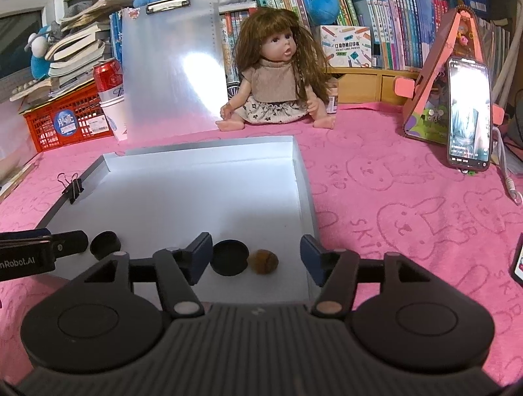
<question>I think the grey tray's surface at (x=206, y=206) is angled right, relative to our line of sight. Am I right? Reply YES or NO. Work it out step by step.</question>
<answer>Normal (right, down, forward): (-0.08, -0.77, -0.64)
Result: NO</answer>
